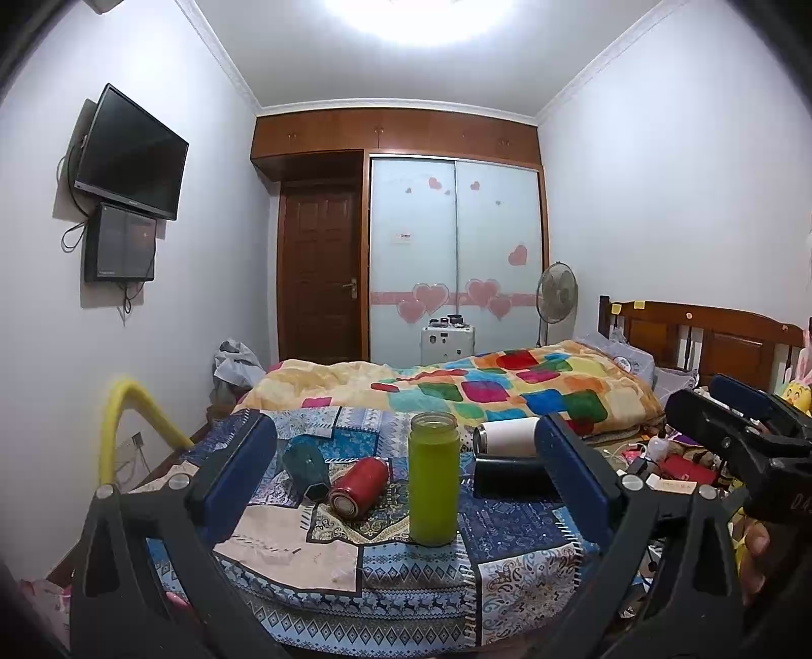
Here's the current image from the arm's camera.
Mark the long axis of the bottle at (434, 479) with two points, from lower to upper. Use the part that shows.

(431, 546) and (435, 412)

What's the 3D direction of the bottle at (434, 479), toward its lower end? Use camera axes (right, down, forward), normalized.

x=0.01, y=1.00, z=0.03

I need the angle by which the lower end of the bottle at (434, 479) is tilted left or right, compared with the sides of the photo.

left by 2 degrees

